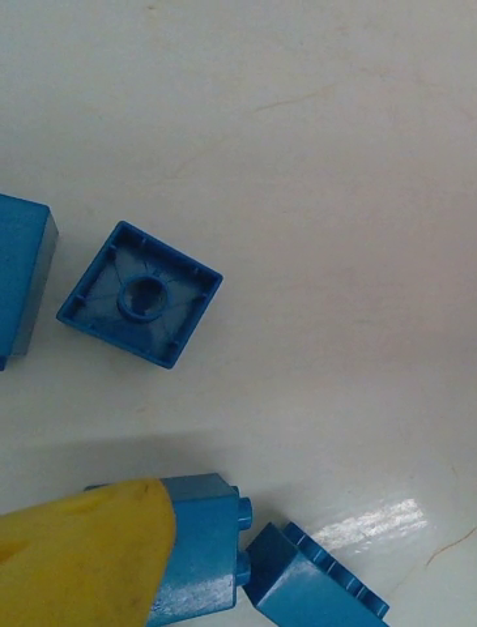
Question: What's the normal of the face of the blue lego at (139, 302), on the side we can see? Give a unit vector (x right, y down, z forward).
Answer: [0.20, -0.04, -0.98]

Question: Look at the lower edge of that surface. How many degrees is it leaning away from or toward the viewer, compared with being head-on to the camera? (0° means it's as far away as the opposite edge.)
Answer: 4° toward the viewer.

